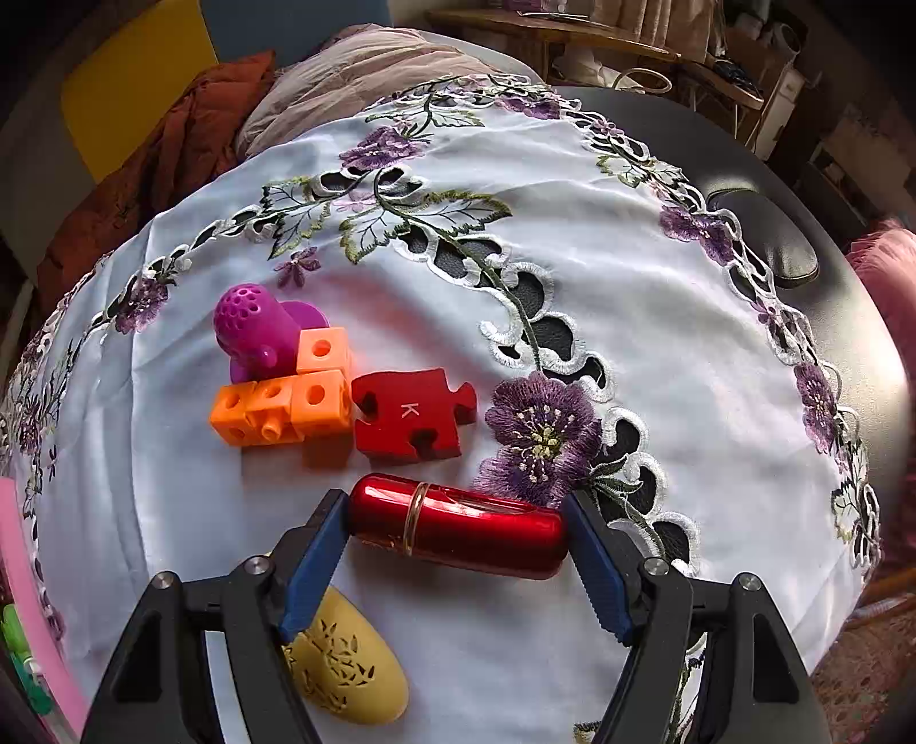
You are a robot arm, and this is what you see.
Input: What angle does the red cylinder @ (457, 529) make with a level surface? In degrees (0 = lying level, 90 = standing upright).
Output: 1 deg.
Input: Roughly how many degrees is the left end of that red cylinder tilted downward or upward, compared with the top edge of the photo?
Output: Up by 13 deg.
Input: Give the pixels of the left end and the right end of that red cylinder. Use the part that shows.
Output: (349, 500) and (567, 549)
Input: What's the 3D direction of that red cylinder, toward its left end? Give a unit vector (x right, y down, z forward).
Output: [-0.97, -0.19, 0.13]
